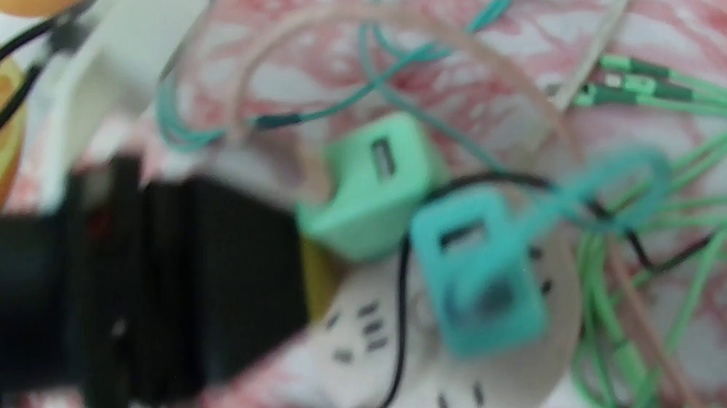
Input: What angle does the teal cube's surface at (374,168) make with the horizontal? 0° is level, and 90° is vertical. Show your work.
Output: Normal (right, down, forward): x=-0.40, y=-0.25, z=-0.88
Up: x=-0.39, y=-0.26, z=-0.88
Result: 1 deg
